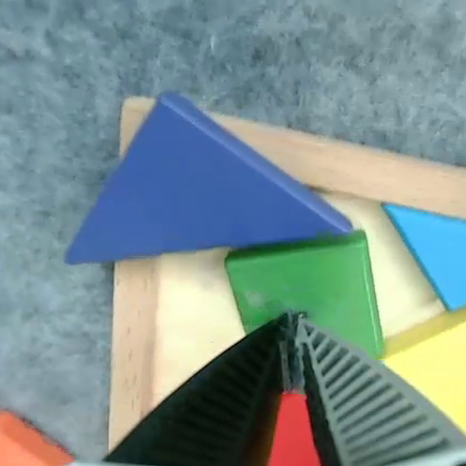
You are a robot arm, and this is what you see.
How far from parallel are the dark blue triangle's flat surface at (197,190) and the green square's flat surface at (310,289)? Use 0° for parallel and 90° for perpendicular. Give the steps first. Normal (right, down, forward): [-0.23, 0.41, -0.88]
Other normal: [-0.18, 0.40, -0.90]
Result: 3°
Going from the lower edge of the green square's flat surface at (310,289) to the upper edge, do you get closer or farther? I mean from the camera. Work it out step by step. Normal (right, down, forward): [-0.18, 0.40, -0.90]
Result: closer
